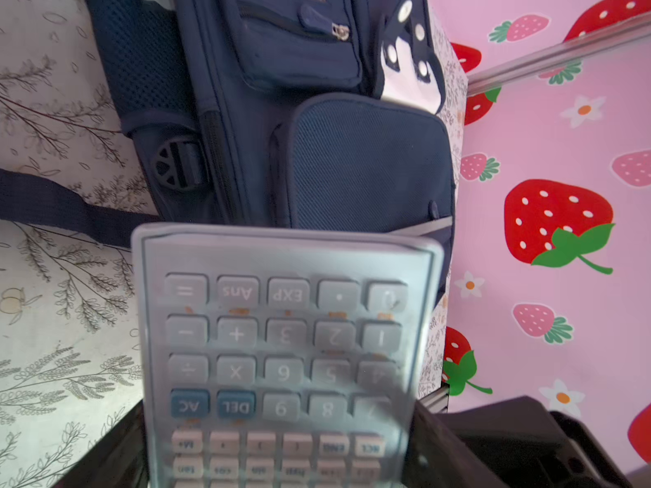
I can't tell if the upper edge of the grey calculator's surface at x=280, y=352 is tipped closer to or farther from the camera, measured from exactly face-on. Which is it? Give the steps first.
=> Normal (right, down, forward): (0.22, 0.17, -0.96)
Result: closer to the camera
